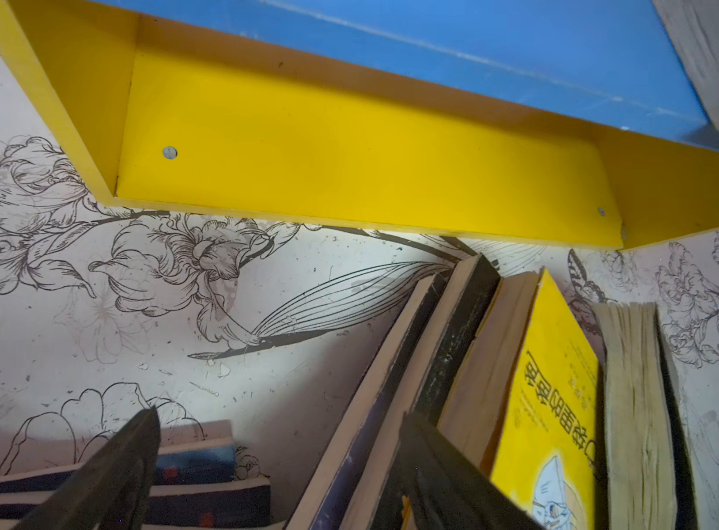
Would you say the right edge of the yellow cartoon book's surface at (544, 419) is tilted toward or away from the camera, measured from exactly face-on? Away.
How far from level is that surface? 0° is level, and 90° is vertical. 18°.
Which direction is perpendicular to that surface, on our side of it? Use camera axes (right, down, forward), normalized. [0.71, -0.14, -0.69]
